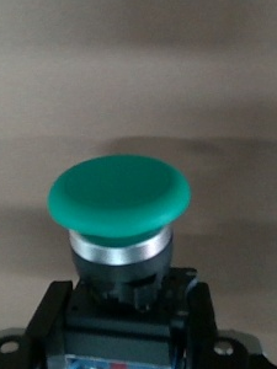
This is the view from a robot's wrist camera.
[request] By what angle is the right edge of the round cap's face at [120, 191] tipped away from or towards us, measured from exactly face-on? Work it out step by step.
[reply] Normal (right, down, forward): [-0.02, -0.82, -0.57]
Result: 4° towards us.
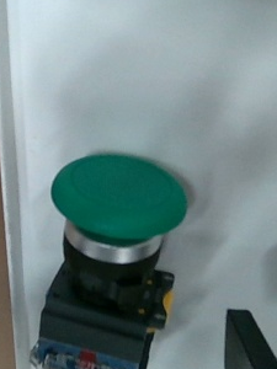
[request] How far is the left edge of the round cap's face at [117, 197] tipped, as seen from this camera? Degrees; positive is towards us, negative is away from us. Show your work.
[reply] Normal (right, down, forward): [0.15, -0.66, -0.74]
Result: 9
